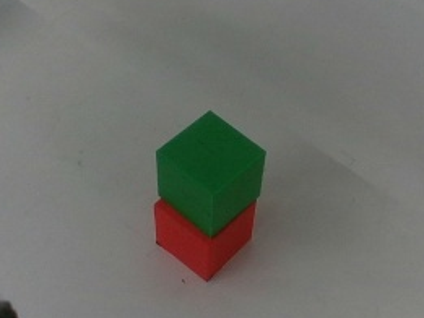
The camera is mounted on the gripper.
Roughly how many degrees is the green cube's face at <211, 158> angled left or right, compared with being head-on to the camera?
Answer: right by 5 degrees
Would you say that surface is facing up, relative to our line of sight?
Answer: yes
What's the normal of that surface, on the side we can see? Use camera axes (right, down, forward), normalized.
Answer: x=0.07, y=-0.60, z=-0.80
